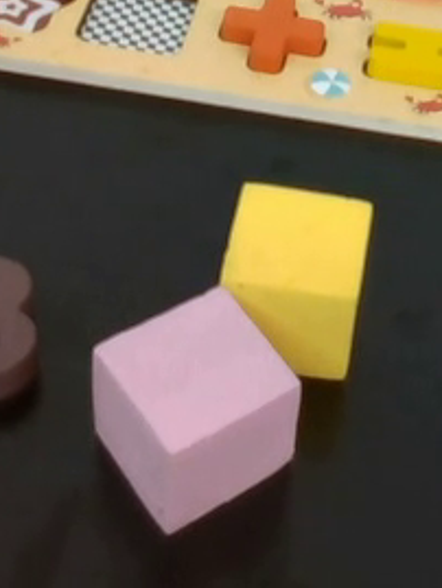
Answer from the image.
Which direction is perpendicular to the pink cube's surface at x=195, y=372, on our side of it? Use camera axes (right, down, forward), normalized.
(0.08, -0.64, -0.77)
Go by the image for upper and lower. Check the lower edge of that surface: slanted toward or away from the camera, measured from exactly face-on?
toward
